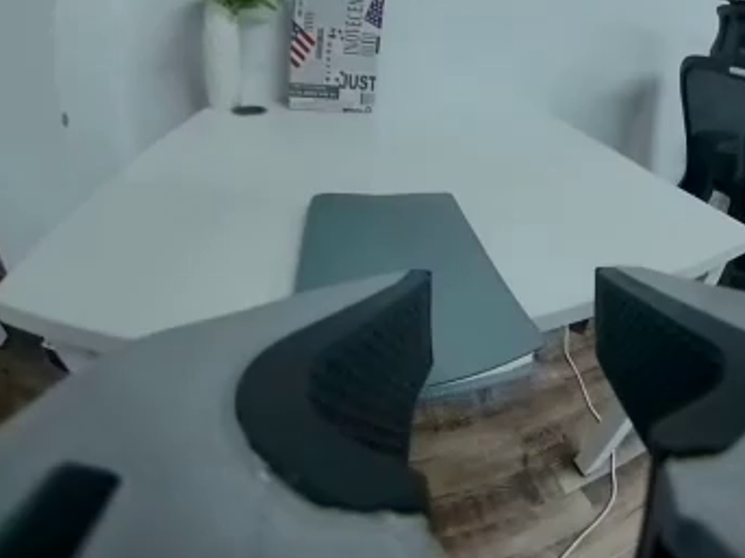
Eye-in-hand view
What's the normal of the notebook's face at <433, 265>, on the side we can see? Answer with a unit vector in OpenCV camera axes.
[-0.02, -0.73, -0.68]
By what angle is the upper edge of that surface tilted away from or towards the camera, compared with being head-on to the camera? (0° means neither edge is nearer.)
49 degrees away from the camera
